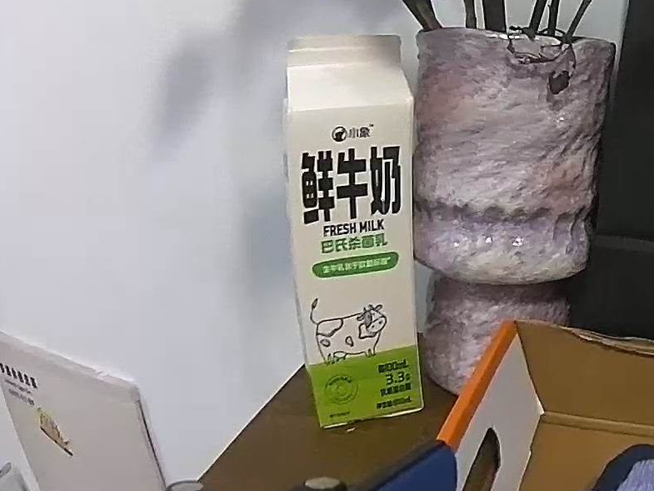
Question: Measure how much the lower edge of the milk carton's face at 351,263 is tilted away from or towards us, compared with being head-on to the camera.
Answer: Away from us by 19°.

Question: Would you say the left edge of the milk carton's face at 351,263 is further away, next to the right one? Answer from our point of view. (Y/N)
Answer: N

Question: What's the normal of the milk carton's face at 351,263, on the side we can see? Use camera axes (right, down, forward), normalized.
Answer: x=0.11, y=0.30, z=-0.95

